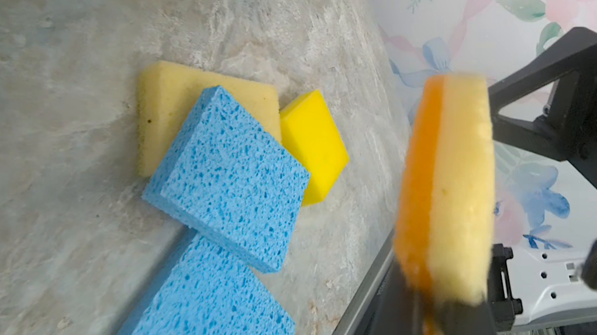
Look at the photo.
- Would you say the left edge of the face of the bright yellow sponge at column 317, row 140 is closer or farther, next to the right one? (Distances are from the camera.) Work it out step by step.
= Normal (right, down, forward): x=0.75, y=-0.20, z=-0.63
Result: closer
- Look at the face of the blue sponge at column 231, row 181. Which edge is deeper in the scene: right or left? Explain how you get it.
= Normal (right, down, forward): x=0.79, y=-0.07, z=-0.61
Result: right
